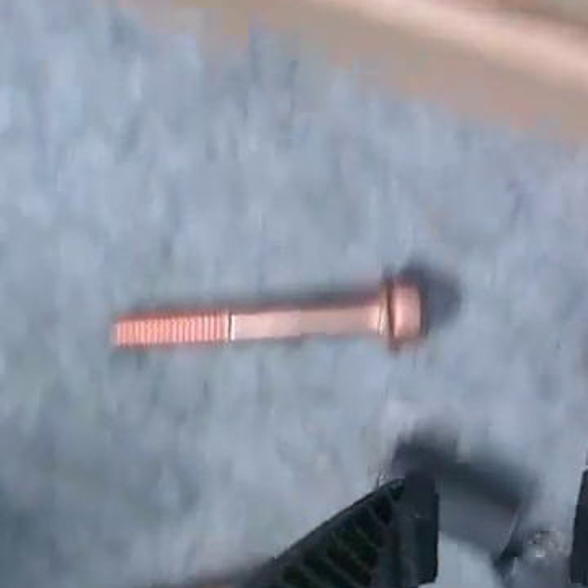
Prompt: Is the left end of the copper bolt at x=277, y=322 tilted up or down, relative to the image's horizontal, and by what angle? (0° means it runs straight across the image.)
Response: 4° down

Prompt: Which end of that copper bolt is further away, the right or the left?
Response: the left end

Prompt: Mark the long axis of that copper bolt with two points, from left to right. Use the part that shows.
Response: x=112, y=334 and x=424, y=311

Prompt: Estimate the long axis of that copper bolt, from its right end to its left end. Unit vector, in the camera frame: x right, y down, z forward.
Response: x=-0.95, y=0.09, z=0.30

